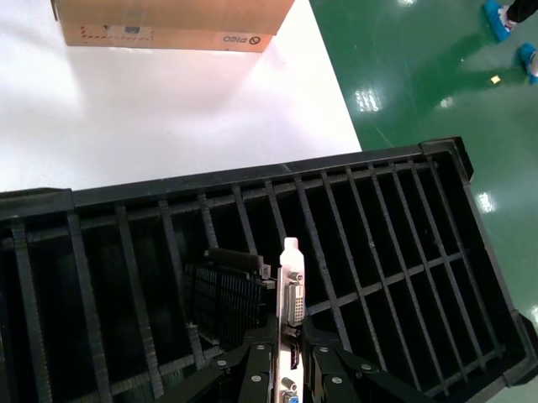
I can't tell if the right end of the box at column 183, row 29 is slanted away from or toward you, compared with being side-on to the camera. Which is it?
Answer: Away
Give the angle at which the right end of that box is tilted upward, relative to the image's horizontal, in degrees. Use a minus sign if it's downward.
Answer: -1
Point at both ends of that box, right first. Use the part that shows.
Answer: column 291, row 31 and column 58, row 27
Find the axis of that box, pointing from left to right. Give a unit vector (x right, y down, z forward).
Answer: [0.92, -0.17, 0.36]
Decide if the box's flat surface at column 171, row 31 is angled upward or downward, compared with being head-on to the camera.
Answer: Down
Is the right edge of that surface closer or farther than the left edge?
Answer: Farther
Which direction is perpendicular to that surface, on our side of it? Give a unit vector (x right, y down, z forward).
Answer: [0.24, 0.96, -0.15]
